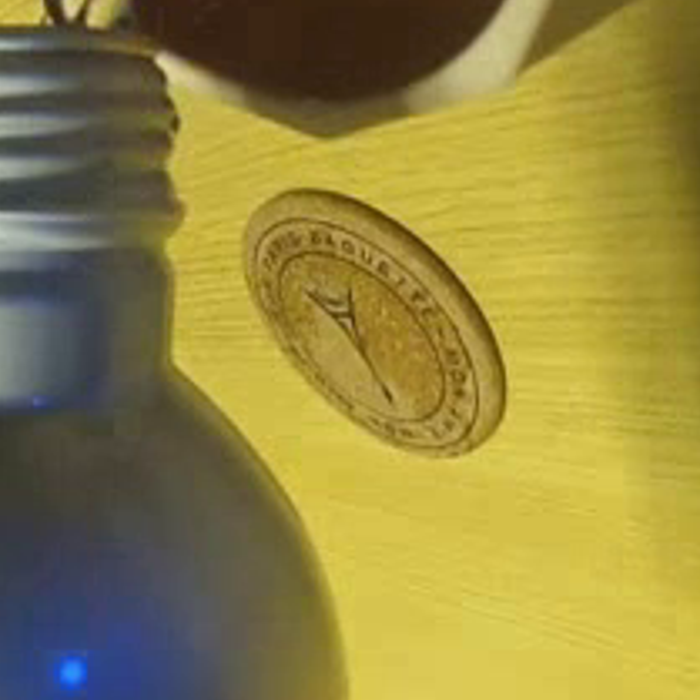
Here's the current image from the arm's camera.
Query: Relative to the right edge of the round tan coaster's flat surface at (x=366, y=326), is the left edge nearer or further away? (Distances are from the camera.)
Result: Further away.
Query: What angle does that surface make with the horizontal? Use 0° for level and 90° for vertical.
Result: 1 degree.
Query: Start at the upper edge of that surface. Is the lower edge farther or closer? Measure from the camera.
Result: Farther.
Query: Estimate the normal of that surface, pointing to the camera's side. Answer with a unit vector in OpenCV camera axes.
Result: (-0.64, 0.56, -0.52)
